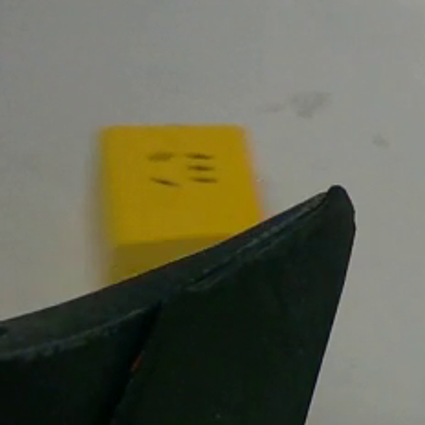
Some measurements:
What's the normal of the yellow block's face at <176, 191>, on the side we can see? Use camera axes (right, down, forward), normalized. x=0.13, y=-0.51, z=-0.85
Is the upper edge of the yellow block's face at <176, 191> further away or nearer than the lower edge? Further away.
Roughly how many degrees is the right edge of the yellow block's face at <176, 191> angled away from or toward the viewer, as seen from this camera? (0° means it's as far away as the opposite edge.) Away by 7°.
